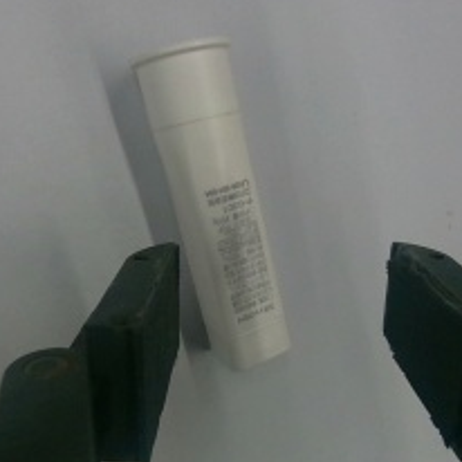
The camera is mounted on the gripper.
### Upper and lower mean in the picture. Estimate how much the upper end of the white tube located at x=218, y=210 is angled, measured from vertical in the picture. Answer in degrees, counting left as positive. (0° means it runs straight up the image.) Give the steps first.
Ends: upper x=177, y=45; lower x=257, y=365
Result: 14

